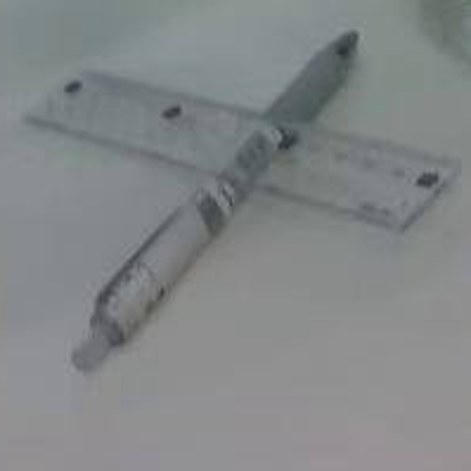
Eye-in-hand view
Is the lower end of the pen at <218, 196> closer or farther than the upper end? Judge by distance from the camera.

closer

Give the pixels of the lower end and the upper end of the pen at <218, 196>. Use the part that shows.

<73, 364> and <357, 35>

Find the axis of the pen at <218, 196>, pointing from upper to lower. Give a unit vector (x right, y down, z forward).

[-0.53, 0.62, -0.58]

